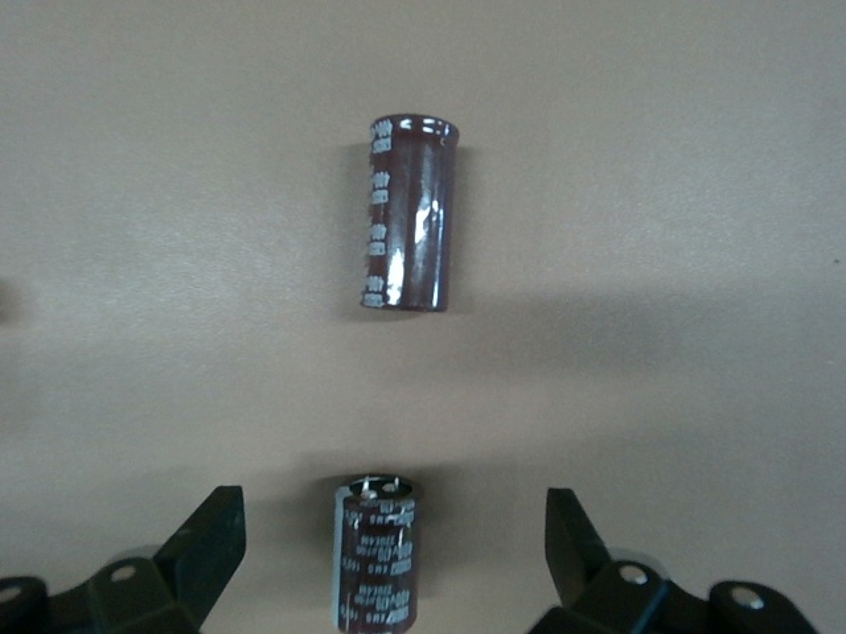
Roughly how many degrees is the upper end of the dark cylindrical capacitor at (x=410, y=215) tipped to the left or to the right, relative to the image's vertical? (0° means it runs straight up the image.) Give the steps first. Ends: upper (x=416, y=115); lower (x=405, y=309)
Result: Right by 3°.
